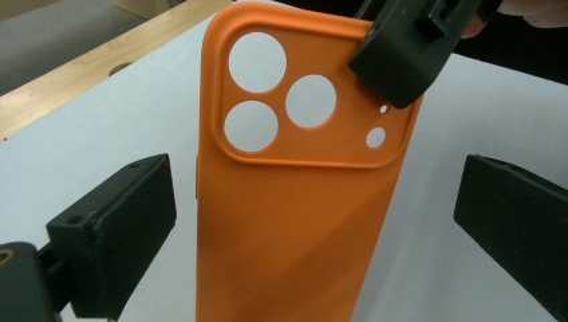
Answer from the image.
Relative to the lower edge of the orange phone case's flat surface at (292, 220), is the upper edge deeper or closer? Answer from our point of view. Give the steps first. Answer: Normal (right, down, forward): x=0.13, y=0.45, z=-0.88
Result: closer
